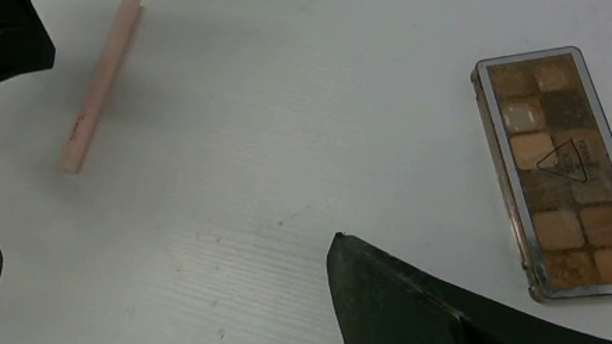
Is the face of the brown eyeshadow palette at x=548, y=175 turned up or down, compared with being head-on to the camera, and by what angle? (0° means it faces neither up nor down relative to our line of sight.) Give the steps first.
Normal (right, down, forward): [0.00, -0.33, -0.94]
Result: 20° up.
